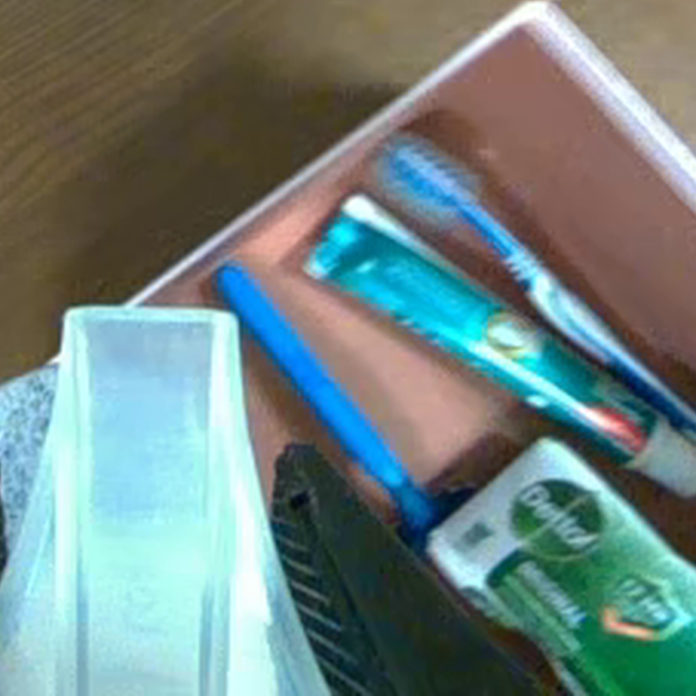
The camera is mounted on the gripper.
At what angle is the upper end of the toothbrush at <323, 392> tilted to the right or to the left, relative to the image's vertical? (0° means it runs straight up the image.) 39 degrees left.
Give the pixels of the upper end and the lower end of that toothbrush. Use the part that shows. <221, 267> and <433, 528>
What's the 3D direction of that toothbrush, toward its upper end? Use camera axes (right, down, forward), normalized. x=-0.64, y=-0.77, z=0.01
